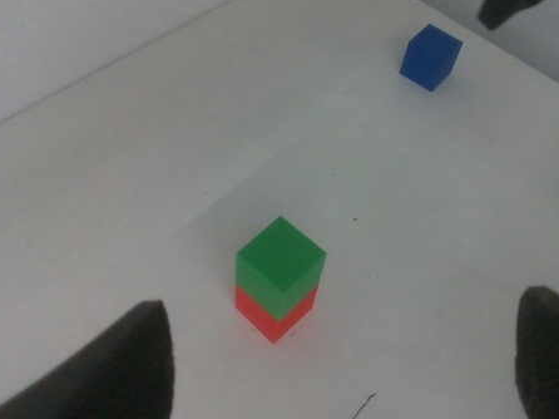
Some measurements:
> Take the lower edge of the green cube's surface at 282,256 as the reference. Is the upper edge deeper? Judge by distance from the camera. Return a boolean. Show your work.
Normal (right, down, forward): x=0.06, y=-0.47, z=-0.88
Result: True
